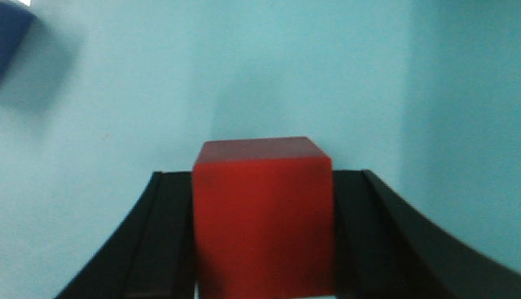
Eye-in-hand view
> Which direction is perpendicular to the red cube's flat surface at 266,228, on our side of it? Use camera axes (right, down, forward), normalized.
(0.09, 0.17, -0.98)
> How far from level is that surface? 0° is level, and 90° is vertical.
1°
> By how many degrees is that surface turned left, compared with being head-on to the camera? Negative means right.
-6
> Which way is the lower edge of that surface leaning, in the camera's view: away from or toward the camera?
away
